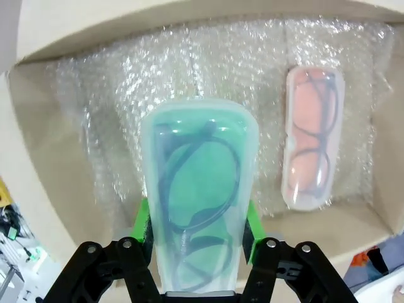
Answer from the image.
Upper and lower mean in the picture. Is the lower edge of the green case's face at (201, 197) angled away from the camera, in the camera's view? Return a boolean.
true
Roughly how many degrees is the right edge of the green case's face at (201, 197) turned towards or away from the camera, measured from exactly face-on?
2 degrees away from the camera
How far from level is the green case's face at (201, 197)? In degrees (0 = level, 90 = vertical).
11 degrees
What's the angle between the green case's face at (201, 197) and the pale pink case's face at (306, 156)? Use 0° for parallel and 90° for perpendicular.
13 degrees
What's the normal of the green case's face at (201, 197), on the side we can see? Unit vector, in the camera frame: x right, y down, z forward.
x=0.03, y=0.24, z=-0.97
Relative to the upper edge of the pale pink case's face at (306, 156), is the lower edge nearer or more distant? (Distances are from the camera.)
more distant
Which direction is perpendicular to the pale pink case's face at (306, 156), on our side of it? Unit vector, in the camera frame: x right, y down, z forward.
x=-0.11, y=0.41, z=-0.91
